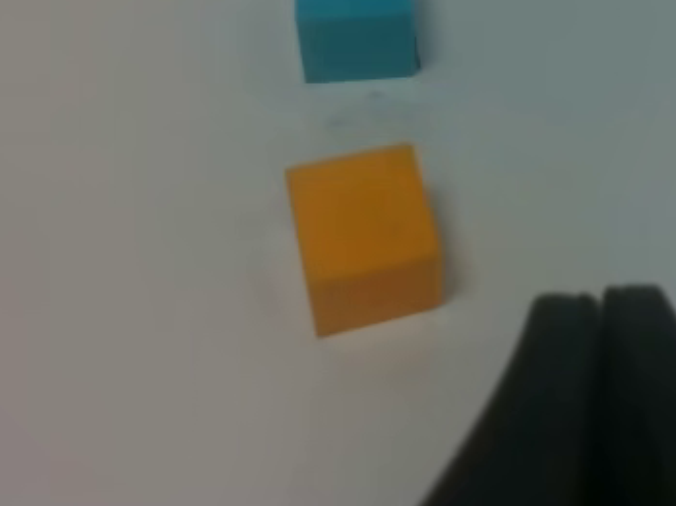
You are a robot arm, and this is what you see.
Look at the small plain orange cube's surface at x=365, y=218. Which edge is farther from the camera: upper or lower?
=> The upper edge.
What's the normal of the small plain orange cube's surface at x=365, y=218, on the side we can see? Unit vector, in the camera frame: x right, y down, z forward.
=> [-0.04, -0.44, -0.90]
